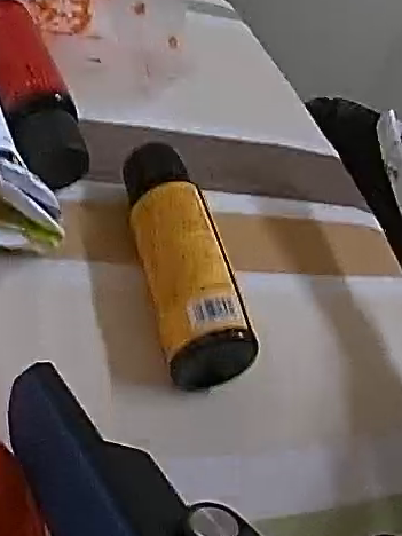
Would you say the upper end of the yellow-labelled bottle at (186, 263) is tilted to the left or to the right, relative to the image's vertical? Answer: Left.
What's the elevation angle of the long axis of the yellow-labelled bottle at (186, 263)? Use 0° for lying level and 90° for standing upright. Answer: 0 degrees.
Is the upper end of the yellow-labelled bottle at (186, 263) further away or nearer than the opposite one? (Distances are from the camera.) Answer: Further away.
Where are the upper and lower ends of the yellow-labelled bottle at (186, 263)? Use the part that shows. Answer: (145, 145) and (220, 383)
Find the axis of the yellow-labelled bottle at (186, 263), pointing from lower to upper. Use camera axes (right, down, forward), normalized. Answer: [-0.29, -0.79, 0.54]
